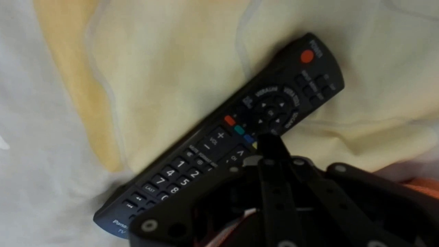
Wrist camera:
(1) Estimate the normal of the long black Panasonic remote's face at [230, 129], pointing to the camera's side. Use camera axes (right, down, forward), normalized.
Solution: x=0.14, y=0.47, z=-0.87
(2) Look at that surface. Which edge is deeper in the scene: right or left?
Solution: the right edge
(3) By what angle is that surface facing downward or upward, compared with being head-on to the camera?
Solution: downward by 30°
